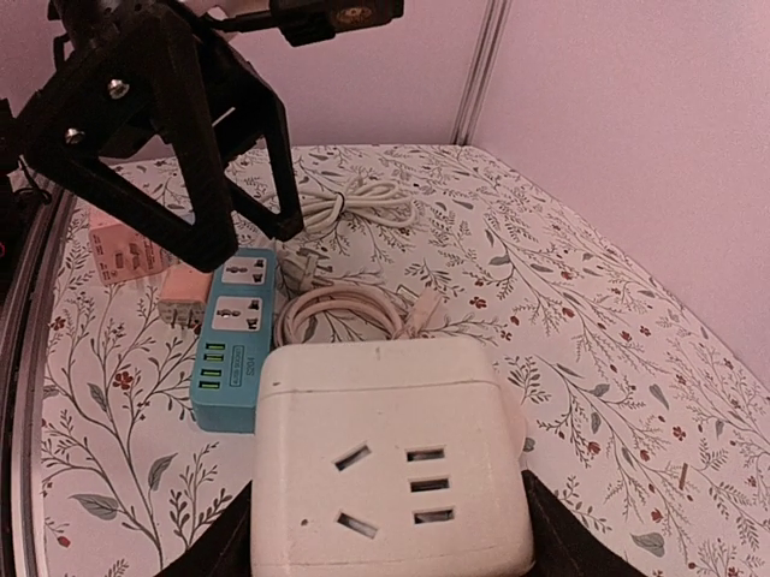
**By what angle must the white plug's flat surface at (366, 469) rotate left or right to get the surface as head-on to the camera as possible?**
0 degrees

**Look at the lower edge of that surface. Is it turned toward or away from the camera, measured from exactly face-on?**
toward

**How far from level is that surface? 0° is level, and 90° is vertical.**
11 degrees

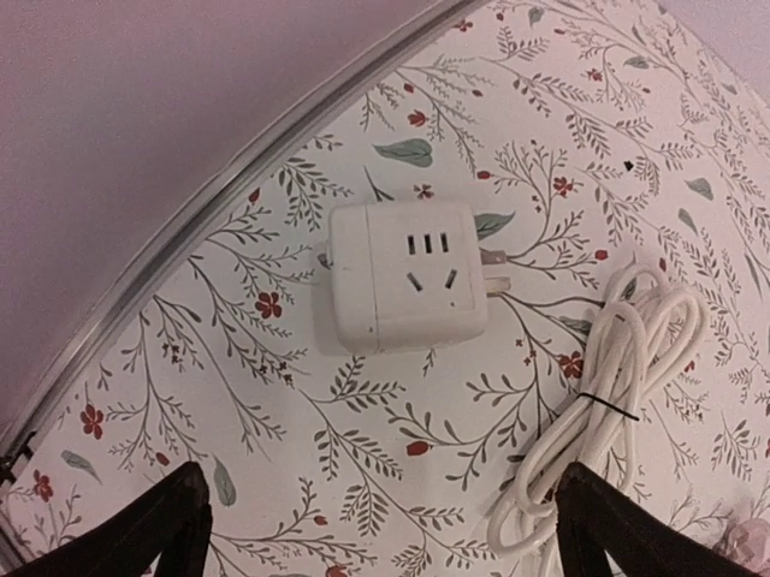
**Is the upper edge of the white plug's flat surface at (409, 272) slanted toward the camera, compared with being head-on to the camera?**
no

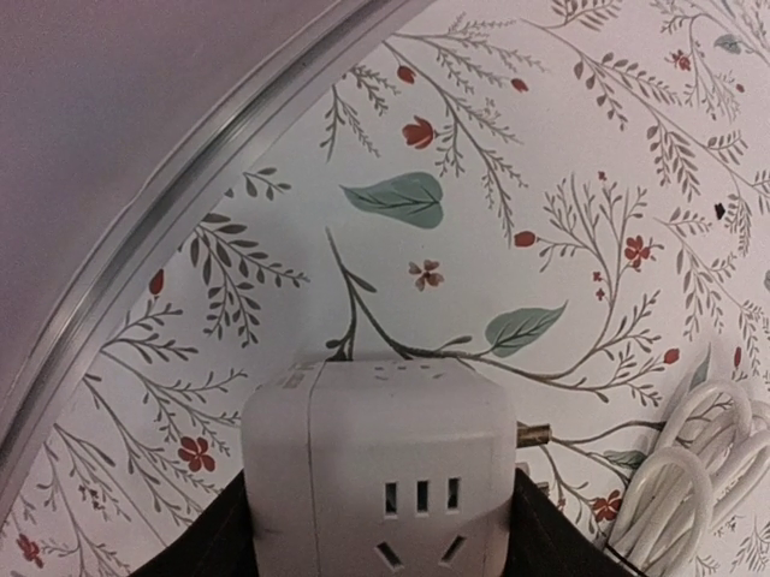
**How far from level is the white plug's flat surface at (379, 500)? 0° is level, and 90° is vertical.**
1 degree

